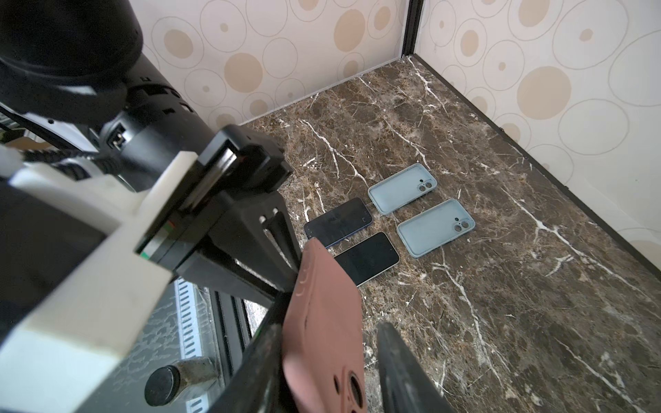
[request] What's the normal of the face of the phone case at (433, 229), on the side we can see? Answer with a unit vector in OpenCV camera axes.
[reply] [-0.11, -0.48, -0.87]
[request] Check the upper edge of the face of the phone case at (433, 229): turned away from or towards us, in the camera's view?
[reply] Away from us
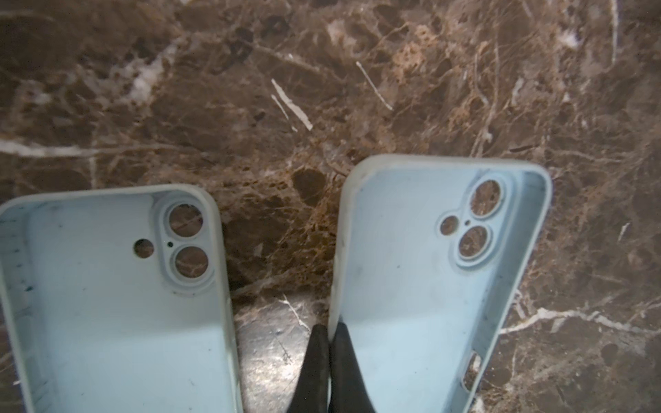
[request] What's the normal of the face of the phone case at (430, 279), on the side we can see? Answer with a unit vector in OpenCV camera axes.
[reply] [0.27, 0.11, -0.96]
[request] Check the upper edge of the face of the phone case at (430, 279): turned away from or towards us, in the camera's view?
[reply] Towards us
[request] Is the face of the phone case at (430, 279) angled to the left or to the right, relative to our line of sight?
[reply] To the right
